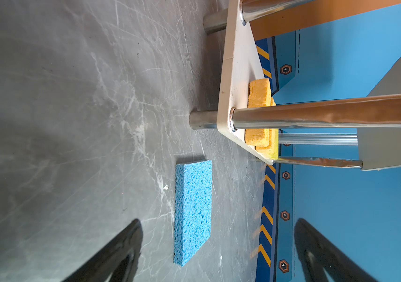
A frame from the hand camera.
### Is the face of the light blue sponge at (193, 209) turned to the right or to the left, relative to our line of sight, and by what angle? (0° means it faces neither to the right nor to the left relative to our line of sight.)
to the right by 58°

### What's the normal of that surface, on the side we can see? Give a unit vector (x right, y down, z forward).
(0.84, 0.02, -0.54)

